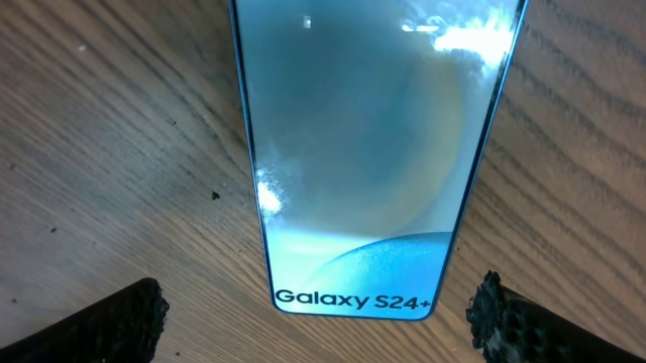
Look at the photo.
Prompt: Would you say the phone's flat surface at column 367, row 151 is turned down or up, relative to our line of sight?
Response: down

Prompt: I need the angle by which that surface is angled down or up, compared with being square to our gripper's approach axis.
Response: down by 8 deg

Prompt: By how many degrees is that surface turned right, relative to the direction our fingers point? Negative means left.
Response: -4

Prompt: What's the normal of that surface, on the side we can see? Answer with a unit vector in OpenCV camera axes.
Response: [-0.07, 0.56, -0.83]

